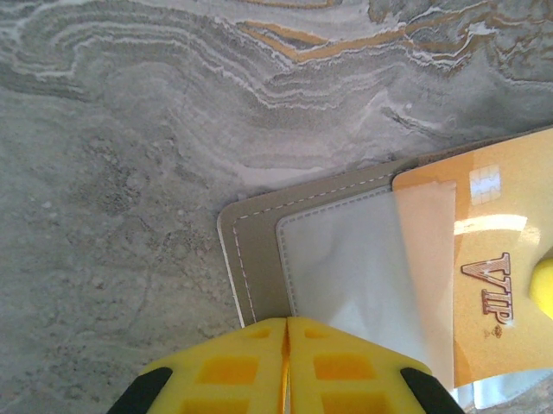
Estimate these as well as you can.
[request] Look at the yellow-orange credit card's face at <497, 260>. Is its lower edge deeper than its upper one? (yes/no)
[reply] yes
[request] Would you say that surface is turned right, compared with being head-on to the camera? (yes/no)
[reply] yes
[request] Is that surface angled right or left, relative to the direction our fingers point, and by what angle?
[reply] right by 7°
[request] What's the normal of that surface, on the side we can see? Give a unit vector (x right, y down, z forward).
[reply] (0.09, 0.28, -0.96)
